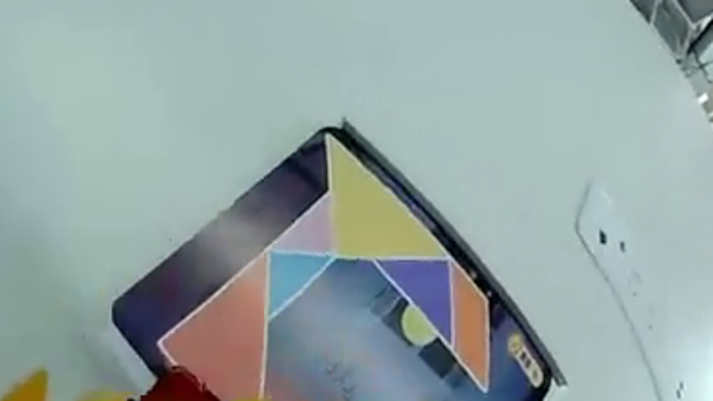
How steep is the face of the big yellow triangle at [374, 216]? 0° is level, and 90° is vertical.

2 degrees

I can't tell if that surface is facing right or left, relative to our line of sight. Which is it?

right

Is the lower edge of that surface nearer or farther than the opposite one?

nearer

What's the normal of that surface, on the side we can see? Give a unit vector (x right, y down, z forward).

(0.32, -0.39, -0.86)

